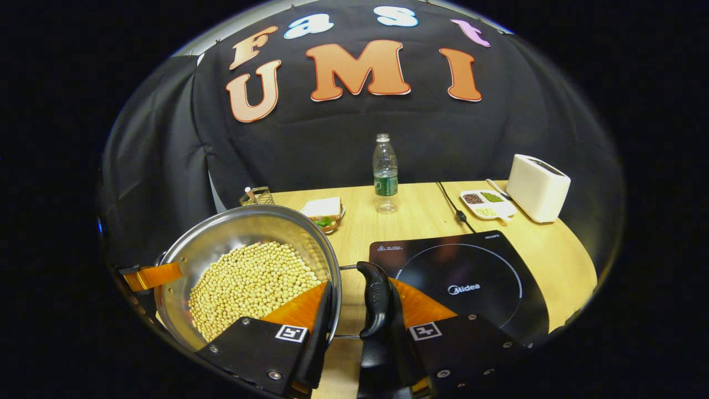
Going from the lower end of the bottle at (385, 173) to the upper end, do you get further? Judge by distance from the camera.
nope
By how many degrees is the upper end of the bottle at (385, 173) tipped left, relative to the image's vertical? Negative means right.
2
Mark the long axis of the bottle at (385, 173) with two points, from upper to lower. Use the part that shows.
(383, 133) and (386, 213)
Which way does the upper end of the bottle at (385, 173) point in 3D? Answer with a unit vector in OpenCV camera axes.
[-0.08, -0.93, -0.35]
